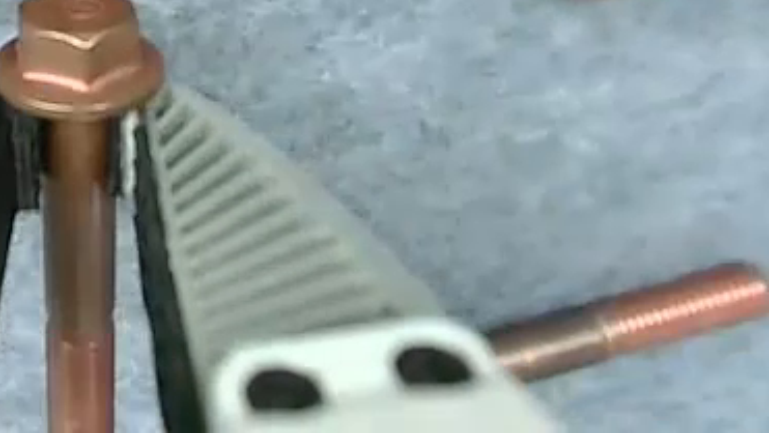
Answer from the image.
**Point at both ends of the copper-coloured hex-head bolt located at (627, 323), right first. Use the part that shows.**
(767, 283) and (496, 359)

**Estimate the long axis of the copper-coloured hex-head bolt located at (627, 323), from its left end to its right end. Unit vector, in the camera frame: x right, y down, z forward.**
(0.95, -0.32, -0.01)

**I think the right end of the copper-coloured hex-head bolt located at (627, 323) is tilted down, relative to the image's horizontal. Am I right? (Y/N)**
N

